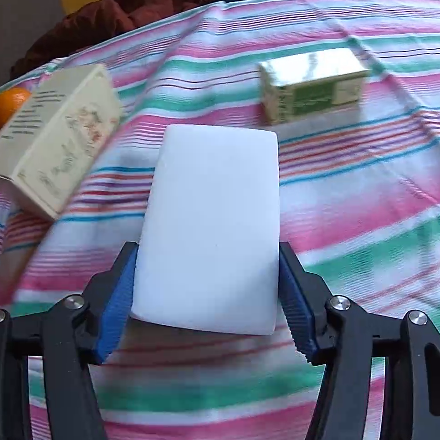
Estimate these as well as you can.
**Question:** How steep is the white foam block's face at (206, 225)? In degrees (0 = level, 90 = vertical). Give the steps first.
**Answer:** Normal (right, down, forward): x=-0.04, y=-0.45, z=-0.89
Up: x=-0.14, y=-0.43, z=-0.89
Result: 6 degrees

